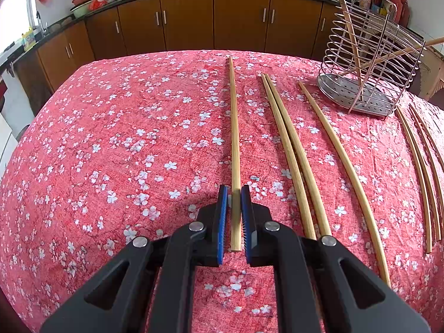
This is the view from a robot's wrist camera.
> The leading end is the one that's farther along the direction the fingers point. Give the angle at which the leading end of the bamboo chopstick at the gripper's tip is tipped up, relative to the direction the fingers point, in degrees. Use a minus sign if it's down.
35
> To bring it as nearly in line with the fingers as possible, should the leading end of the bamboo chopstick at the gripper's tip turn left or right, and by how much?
turn it right by 1 deg
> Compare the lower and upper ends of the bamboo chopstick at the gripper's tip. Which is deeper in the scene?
upper
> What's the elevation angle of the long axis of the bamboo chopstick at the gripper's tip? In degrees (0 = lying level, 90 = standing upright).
0 deg
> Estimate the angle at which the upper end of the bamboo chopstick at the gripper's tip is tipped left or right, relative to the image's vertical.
left by 2 deg
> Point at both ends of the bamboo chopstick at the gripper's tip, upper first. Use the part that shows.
(232, 56) and (237, 250)
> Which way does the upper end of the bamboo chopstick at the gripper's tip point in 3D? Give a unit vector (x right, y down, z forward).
(0.02, -0.84, 0.54)
